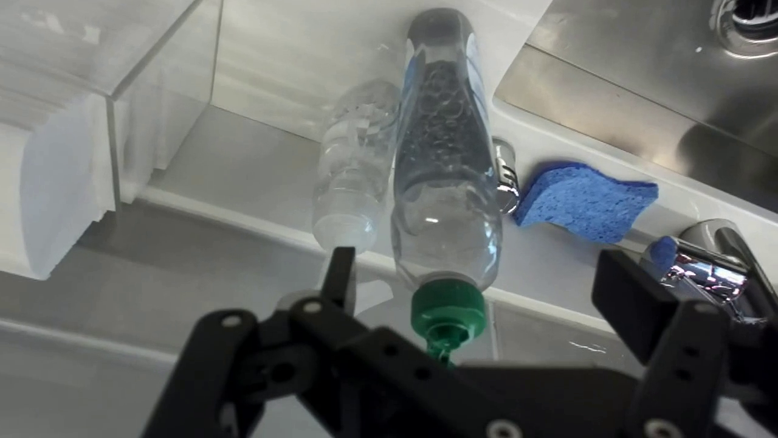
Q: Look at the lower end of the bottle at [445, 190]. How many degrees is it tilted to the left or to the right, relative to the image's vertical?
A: Right by 3°
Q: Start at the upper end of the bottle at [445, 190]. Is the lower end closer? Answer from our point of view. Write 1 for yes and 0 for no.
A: 1
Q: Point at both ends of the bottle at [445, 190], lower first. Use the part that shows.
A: [453, 362] and [437, 8]
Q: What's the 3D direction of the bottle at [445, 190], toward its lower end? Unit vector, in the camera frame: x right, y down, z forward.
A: (-0.03, 0.86, -0.50)
